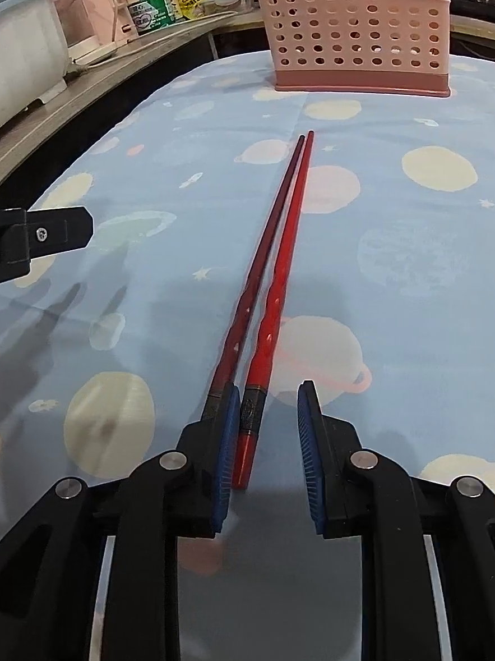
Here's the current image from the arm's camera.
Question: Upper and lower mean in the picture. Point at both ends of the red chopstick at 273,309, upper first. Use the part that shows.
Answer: 310,130 and 236,488

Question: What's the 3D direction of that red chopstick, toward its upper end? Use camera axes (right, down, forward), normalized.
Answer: (0.21, -0.86, 0.47)

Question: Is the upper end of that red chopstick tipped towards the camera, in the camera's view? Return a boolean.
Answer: false

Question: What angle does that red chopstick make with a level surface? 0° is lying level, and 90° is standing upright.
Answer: 0°

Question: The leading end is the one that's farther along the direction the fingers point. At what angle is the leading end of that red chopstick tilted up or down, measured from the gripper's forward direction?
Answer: 42° up

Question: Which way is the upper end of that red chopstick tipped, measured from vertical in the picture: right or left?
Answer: right

